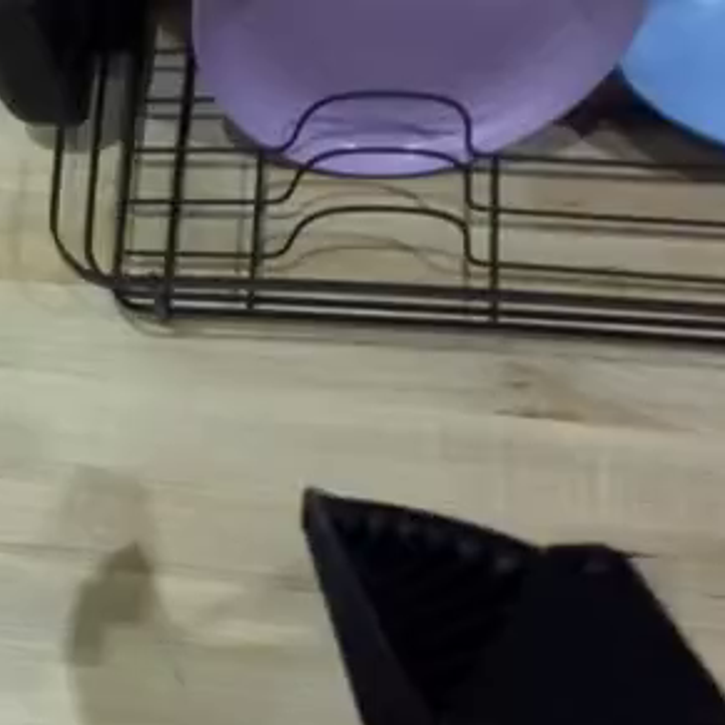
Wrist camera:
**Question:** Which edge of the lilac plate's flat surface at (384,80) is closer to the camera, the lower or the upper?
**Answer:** Upper

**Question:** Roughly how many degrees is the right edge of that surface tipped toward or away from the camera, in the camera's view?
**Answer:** 7° away

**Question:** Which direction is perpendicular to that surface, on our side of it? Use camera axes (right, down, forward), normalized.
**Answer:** [0.08, 0.69, -0.72]

